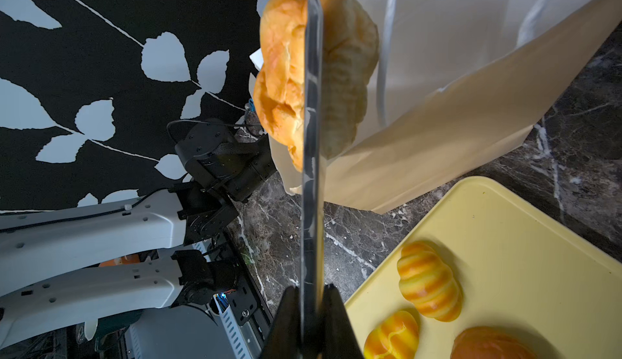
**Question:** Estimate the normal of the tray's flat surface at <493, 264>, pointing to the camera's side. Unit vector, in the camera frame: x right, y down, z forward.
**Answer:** (-0.48, -0.14, -0.86)

